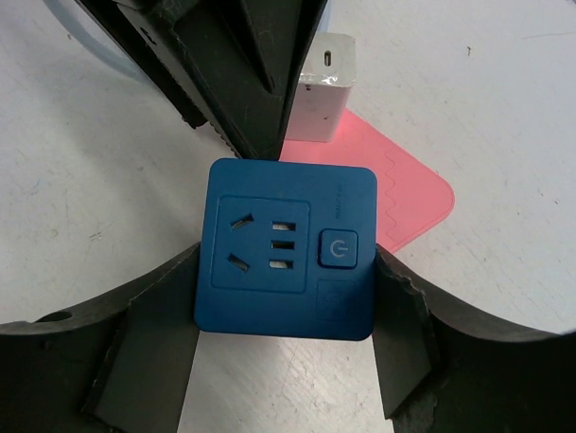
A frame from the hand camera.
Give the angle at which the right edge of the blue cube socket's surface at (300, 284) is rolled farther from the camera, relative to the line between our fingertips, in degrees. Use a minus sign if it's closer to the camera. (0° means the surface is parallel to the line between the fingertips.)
2
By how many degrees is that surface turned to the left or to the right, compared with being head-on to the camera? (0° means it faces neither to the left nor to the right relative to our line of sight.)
1 deg to the right
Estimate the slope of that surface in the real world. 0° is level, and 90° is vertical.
16 deg
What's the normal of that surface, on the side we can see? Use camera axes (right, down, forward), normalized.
(-0.01, -0.26, -0.97)
